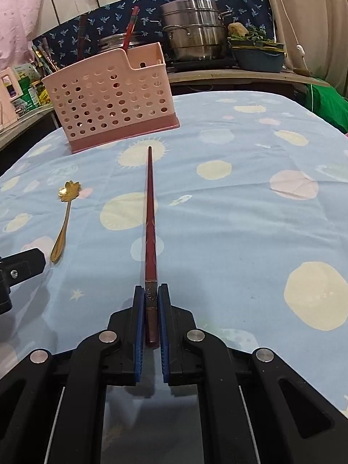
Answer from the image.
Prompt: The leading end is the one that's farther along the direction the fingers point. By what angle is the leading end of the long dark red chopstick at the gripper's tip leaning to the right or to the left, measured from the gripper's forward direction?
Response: left by 1 degree

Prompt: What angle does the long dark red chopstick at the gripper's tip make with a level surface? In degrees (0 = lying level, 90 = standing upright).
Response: 3 degrees

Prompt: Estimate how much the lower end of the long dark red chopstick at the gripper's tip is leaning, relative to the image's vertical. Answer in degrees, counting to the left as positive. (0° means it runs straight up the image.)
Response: -1

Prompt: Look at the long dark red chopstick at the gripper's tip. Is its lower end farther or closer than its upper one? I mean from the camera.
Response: closer

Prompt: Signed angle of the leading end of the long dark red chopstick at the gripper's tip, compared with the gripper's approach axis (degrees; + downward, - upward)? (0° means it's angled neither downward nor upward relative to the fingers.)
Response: -29

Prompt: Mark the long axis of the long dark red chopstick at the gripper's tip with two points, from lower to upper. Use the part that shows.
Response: (152, 348) and (149, 146)

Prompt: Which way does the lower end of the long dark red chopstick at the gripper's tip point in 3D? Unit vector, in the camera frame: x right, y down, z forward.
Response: (0.08, 0.67, -0.74)

